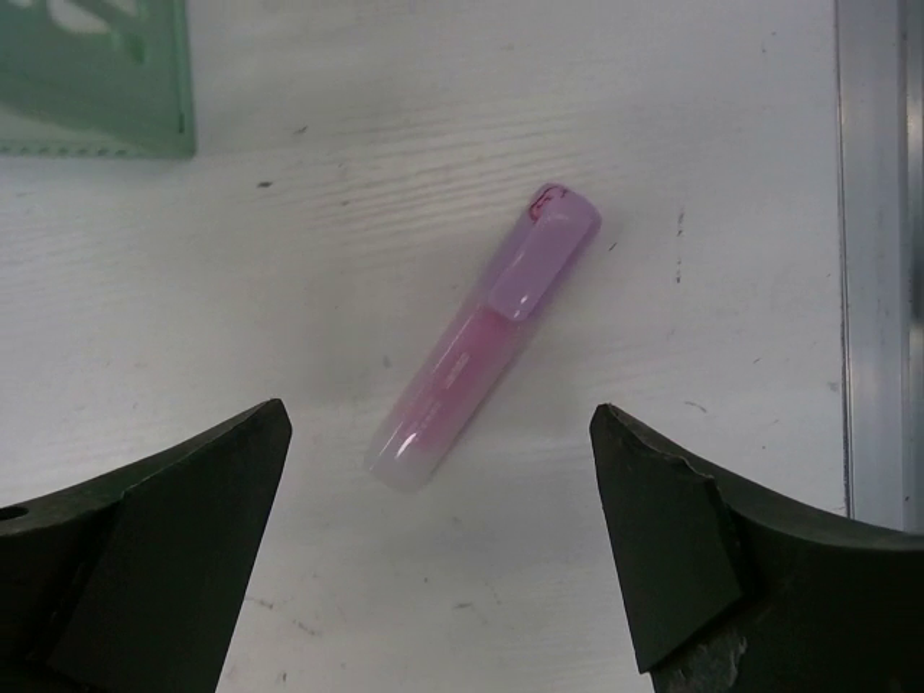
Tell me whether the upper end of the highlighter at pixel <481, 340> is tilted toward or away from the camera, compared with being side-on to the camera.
toward

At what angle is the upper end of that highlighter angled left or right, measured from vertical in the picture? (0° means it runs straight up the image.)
32 degrees right

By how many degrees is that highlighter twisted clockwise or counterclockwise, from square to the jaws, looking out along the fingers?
34 degrees clockwise

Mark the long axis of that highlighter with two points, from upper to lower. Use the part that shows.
<575, 190> and <389, 487>

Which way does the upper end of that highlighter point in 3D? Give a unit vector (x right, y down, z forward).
x=0.50, y=-0.82, z=-0.28

